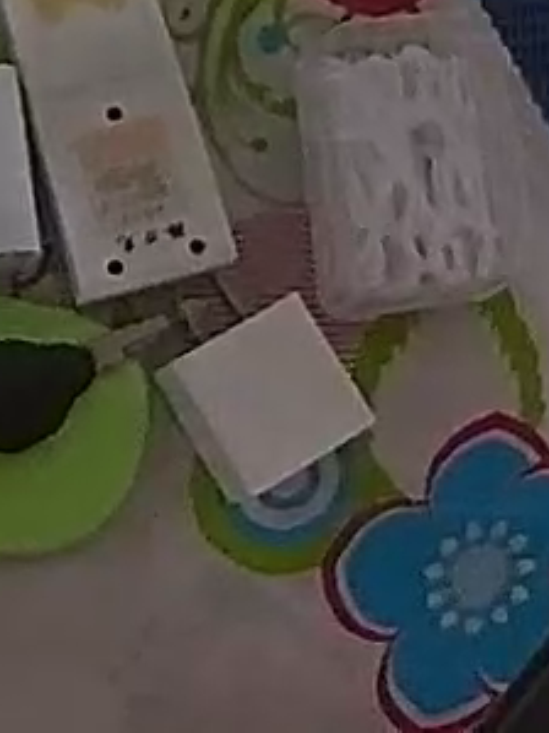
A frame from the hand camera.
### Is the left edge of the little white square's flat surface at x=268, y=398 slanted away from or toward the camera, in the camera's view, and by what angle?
17° toward the camera

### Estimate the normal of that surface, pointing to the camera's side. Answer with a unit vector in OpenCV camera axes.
(0.29, -0.17, -0.94)

